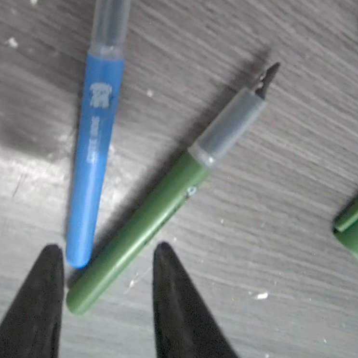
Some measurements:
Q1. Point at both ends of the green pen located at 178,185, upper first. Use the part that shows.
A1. 282,66 and 69,310

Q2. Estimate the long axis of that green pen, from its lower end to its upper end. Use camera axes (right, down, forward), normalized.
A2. [0.67, -0.71, -0.22]

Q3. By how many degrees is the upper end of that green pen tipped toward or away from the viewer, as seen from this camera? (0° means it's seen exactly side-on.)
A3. toward by 16°

